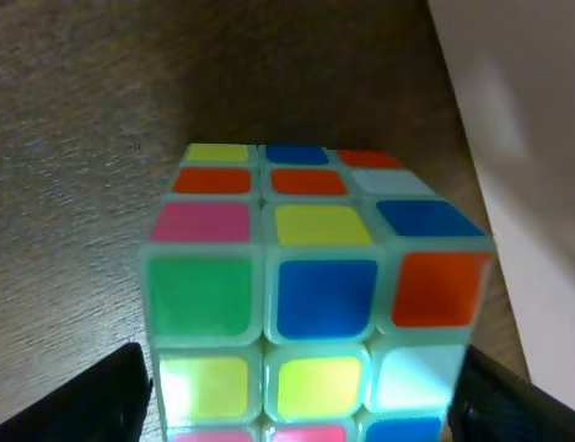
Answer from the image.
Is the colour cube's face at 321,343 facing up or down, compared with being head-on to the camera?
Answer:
down
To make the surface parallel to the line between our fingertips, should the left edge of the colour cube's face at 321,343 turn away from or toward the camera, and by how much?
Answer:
turn it away from the camera by 7 deg
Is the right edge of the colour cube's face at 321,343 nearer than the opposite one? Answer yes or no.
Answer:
no
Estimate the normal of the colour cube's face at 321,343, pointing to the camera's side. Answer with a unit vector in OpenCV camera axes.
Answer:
(0.09, 0.40, -0.91)
